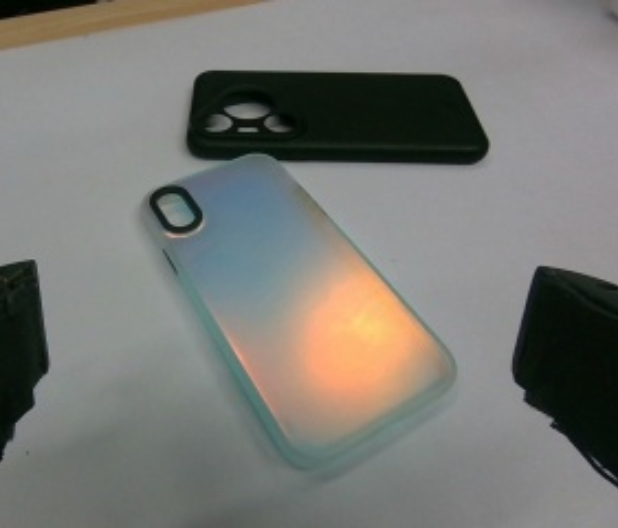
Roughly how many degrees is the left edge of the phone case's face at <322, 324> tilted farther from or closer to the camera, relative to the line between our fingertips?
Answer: closer by 1°
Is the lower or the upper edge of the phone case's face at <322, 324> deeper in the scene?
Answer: upper
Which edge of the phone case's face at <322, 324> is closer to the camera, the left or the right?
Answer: left
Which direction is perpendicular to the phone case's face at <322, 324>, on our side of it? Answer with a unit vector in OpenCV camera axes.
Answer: [0.15, -0.55, -0.82]
